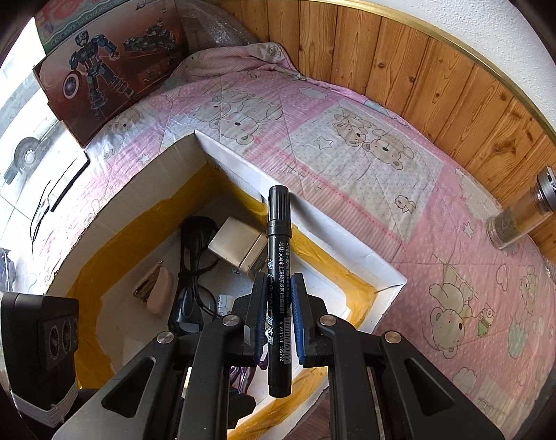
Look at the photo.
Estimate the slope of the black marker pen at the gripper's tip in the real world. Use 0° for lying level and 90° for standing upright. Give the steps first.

Ends: upper (279, 185); lower (279, 397)
Axis, lower to upper (right, down, forward): x=0.00, y=-0.93, z=0.37
Up: x=-0.03, y=-0.44, z=-0.90
Result: 5°

